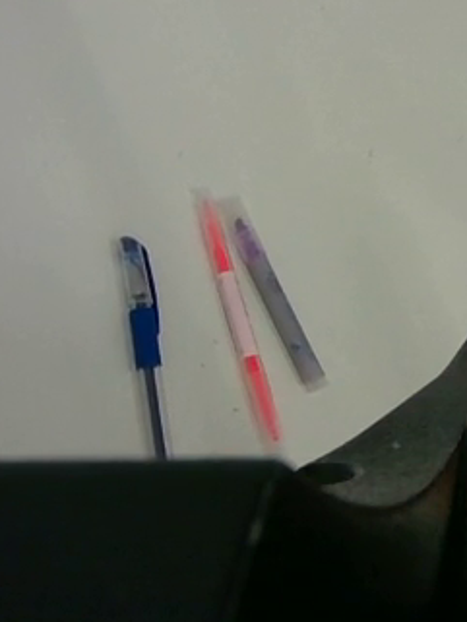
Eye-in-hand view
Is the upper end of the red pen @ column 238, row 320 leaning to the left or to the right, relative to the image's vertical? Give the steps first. Ends: upper column 202, row 196; lower column 274, row 443
Result: Left.
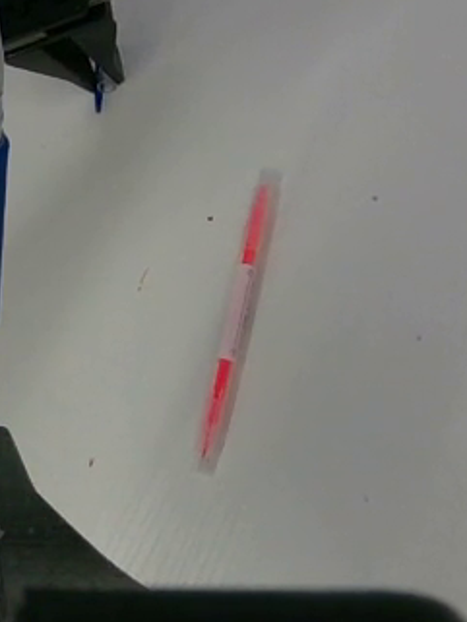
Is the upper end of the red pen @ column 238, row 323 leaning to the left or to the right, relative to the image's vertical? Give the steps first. Ends: upper column 271, row 171; lower column 205, row 470
Result: Right.
